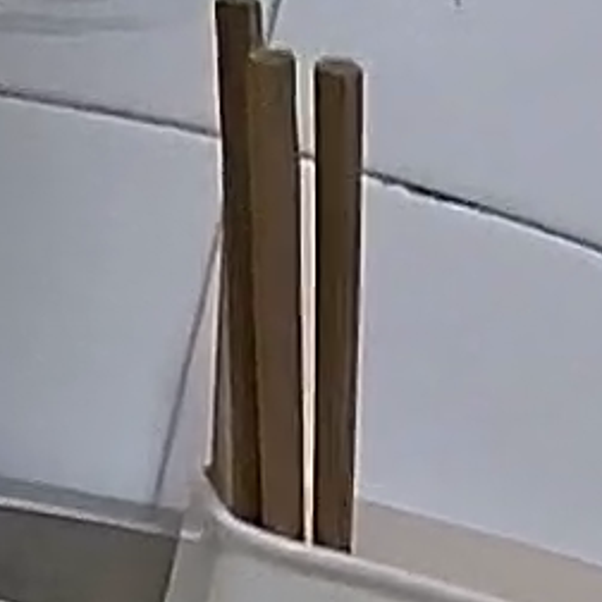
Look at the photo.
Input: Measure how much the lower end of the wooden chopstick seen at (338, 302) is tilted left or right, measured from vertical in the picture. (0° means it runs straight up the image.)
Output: 1 degree left
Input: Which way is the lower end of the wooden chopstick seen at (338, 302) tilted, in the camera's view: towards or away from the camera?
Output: Away
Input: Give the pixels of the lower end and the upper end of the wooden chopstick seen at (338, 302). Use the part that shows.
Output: (331, 549) and (338, 58)
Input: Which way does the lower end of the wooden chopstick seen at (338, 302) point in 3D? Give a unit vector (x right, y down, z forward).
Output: [-0.02, 0.87, 0.50]
